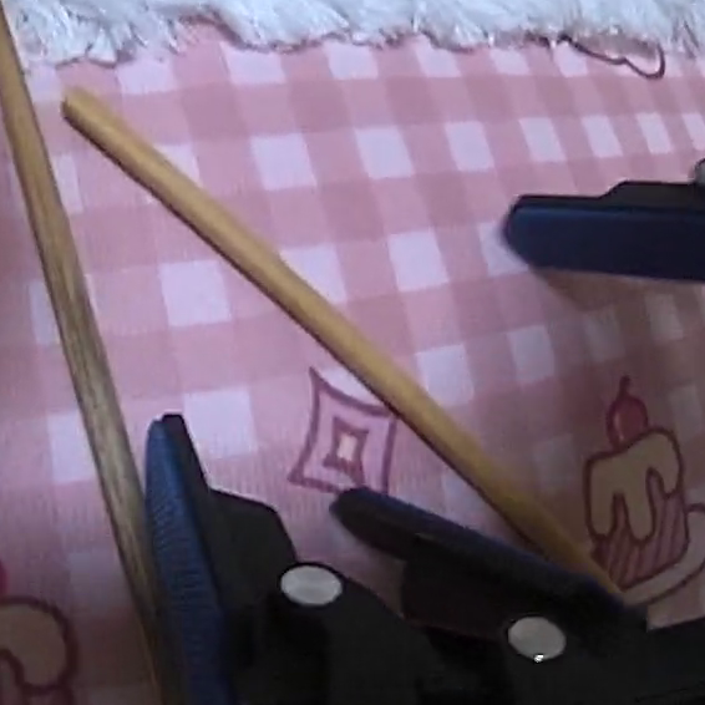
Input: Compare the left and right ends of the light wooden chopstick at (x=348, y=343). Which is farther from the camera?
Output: right
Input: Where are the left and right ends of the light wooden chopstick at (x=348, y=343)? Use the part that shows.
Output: (x=65, y=96) and (x=609, y=603)
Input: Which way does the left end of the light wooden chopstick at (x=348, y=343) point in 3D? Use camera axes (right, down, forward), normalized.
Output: [-0.73, -0.66, -0.21]
